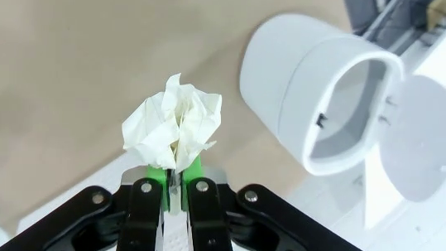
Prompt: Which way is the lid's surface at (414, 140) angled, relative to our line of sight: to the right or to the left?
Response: Left

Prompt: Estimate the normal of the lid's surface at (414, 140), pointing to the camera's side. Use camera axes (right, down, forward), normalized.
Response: [-0.98, -0.11, -0.18]

